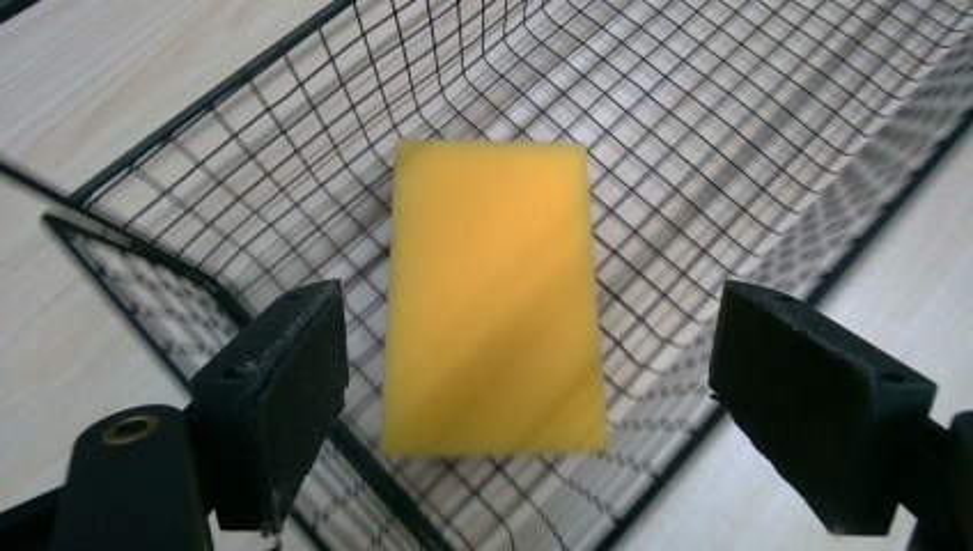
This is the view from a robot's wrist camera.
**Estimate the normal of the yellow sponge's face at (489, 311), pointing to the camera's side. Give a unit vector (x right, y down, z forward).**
(0.02, -0.24, -0.97)

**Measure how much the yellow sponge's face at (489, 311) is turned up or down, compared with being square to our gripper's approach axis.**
up by 32 degrees

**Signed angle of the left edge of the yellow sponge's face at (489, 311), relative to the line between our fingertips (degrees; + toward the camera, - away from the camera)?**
1

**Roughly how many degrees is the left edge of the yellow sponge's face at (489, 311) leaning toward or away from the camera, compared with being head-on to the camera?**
toward the camera by 1 degree

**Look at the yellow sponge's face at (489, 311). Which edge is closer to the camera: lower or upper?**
the lower edge

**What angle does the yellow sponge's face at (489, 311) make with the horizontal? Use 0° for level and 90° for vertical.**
2 degrees

